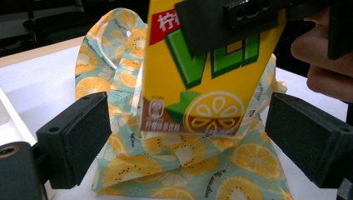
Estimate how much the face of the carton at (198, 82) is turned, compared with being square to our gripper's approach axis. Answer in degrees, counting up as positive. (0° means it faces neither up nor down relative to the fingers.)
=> -13
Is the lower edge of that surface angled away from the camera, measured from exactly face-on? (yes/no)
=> Yes.
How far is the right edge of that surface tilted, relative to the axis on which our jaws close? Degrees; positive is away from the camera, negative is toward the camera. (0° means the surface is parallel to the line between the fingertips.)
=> 3
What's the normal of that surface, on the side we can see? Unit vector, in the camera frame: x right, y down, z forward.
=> (0.05, 0.51, -0.86)
